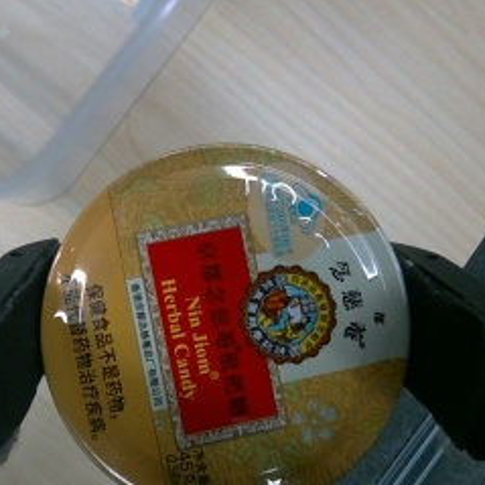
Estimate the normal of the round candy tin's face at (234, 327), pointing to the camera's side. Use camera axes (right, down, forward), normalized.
[0.19, -0.07, -0.98]
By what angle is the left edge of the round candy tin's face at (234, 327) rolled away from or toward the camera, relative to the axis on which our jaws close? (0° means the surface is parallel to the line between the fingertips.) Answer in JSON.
{"direction": "toward", "degrees": 2}
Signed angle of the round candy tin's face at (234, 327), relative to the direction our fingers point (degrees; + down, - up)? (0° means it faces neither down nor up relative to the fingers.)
-22
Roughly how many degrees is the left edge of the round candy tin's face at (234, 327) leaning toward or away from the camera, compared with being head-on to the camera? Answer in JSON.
{"direction": "toward", "degrees": 10}
